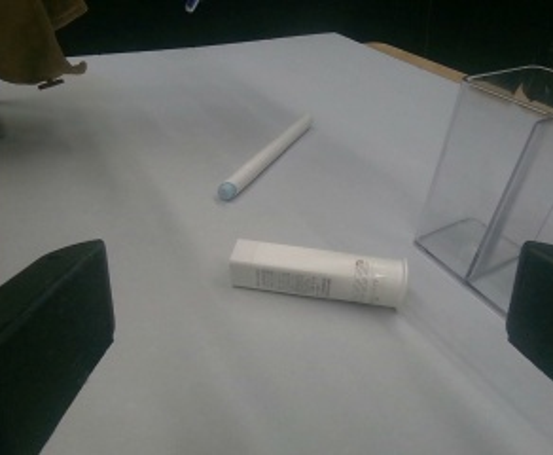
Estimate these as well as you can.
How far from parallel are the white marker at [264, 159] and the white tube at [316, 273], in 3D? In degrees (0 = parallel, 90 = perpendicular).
76 degrees
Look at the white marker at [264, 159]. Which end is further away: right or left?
right
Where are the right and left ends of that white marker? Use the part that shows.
[310, 117] and [219, 199]
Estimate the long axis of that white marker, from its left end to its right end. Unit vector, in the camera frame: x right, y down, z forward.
(0.44, -0.53, 0.73)
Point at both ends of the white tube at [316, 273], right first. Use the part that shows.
[407, 286] and [229, 262]
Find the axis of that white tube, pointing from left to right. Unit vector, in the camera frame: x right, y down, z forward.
(0.98, 0.11, -0.16)
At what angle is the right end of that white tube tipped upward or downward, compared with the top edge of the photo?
down by 8 degrees
